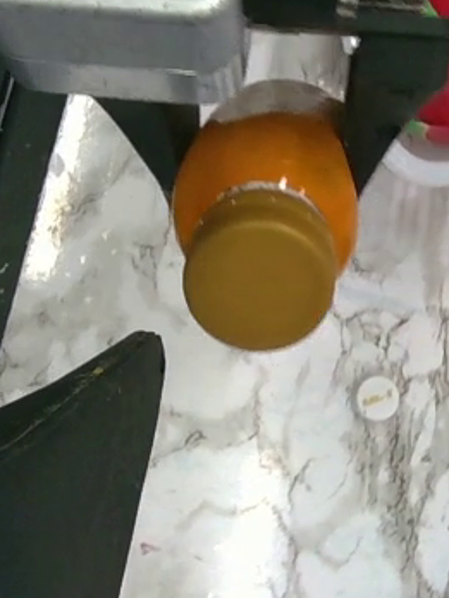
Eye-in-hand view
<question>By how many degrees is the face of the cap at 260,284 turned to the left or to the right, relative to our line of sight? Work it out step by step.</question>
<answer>Normal (right, down, forward): x=-0.11, y=0.46, z=-0.88
Result: 4° left</answer>
